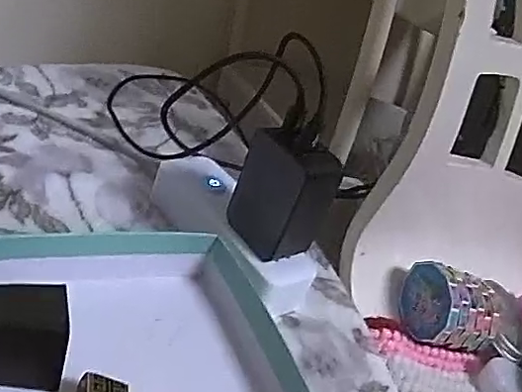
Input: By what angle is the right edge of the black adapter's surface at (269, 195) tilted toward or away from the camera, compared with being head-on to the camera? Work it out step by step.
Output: Normal (right, down, forward): [-0.65, 0.16, -0.74]
Result: toward the camera by 40°
